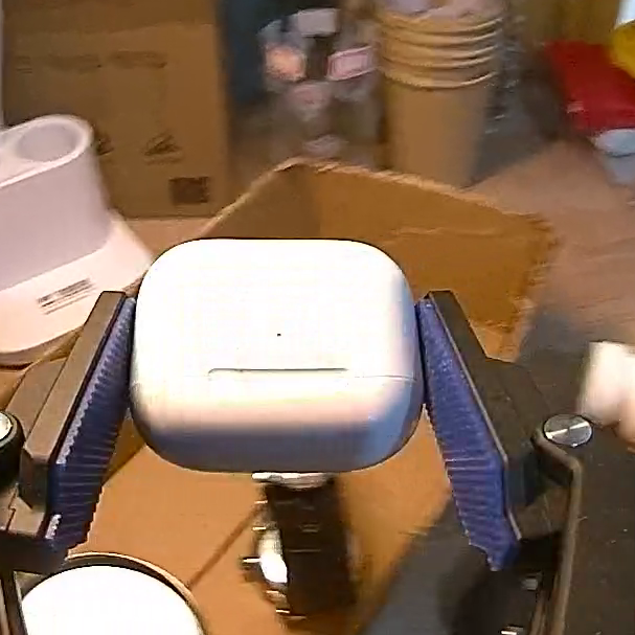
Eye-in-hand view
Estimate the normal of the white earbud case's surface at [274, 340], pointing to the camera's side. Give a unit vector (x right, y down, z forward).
x=0.04, y=-0.45, z=-0.89
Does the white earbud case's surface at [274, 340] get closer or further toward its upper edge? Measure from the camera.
further
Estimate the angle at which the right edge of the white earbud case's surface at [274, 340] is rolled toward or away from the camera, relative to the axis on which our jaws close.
toward by 1°
